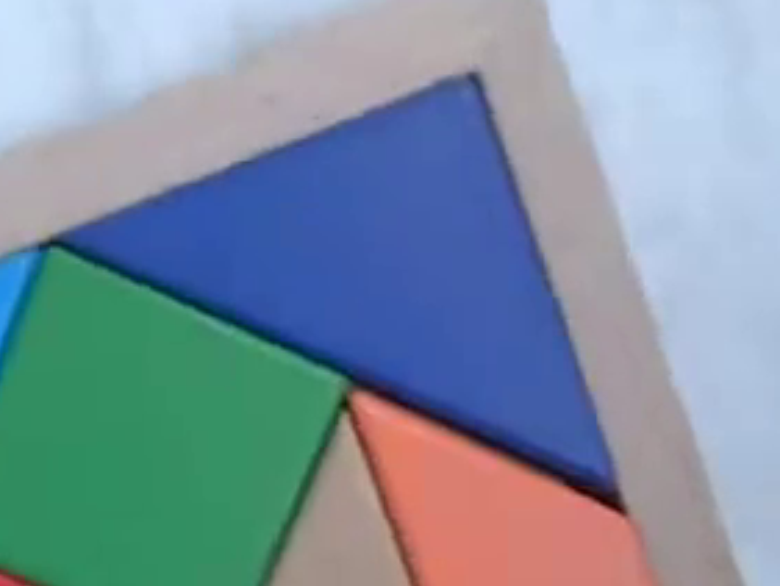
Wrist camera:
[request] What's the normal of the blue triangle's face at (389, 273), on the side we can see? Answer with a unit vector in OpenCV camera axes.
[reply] (0.19, -0.11, -0.98)
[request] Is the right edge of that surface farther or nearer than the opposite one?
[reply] Farther
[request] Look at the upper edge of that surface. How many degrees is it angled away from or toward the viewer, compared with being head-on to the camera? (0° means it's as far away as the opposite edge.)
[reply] 7 degrees away
